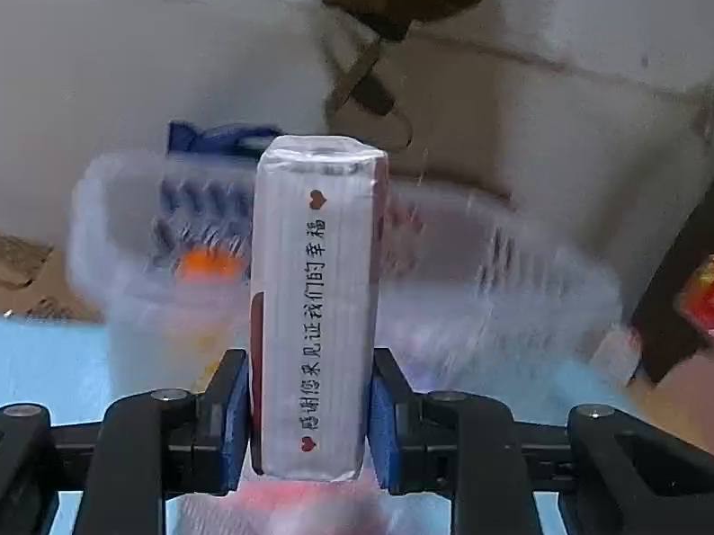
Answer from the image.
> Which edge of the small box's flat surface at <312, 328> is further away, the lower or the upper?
Lower
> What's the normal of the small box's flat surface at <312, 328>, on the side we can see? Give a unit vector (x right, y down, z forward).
(0.04, 0.24, -0.97)
